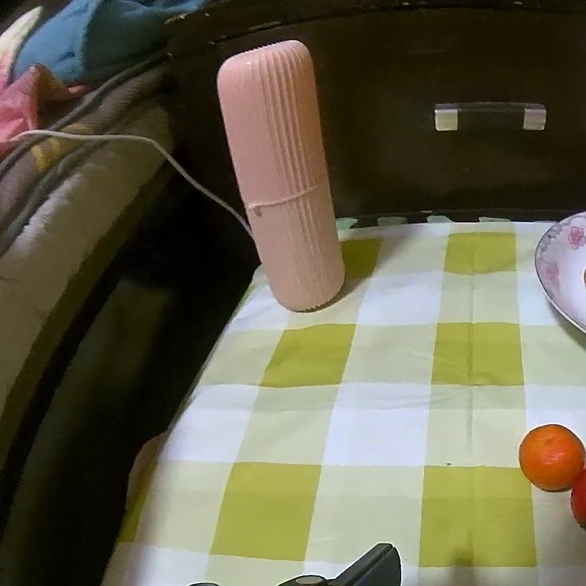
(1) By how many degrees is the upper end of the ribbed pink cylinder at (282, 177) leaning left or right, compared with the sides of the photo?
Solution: Left by 11 deg
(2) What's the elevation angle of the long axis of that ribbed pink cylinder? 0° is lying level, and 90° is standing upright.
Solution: 88 deg
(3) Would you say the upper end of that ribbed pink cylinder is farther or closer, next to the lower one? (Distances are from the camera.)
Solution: Closer
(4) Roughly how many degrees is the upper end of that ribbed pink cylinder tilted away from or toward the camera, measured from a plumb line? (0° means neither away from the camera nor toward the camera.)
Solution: Away by 2 deg
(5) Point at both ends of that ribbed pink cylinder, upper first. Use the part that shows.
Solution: (262, 46) and (313, 308)
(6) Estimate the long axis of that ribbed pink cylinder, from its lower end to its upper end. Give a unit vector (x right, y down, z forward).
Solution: x=-0.26, y=-0.80, z=-0.54
